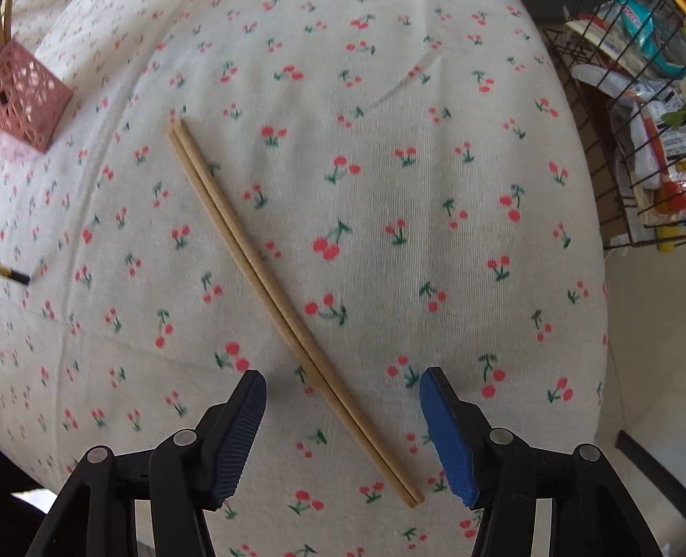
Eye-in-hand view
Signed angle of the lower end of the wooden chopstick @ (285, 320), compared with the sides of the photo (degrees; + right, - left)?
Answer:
33
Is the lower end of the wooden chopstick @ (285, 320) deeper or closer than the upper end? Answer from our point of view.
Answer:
closer
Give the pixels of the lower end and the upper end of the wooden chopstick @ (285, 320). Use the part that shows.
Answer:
(419, 502) and (172, 124)
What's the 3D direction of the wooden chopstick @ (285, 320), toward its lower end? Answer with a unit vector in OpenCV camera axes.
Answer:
x=0.57, y=0.80, z=-0.18
